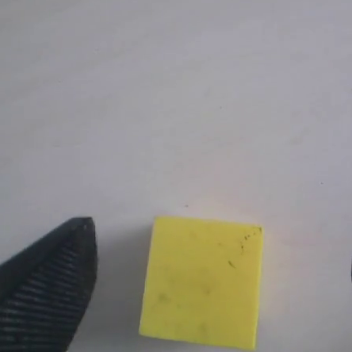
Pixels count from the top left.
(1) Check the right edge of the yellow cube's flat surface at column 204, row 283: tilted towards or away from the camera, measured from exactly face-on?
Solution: towards the camera
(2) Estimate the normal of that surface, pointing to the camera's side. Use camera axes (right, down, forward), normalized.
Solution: (-0.22, -0.11, -0.97)
